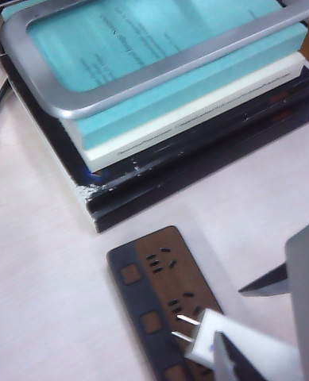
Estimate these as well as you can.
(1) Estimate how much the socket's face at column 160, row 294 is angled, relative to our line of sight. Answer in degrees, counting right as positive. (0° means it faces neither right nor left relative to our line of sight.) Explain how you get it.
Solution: Normal (right, down, forward): x=0.05, y=-0.48, z=-0.88
Result: 4
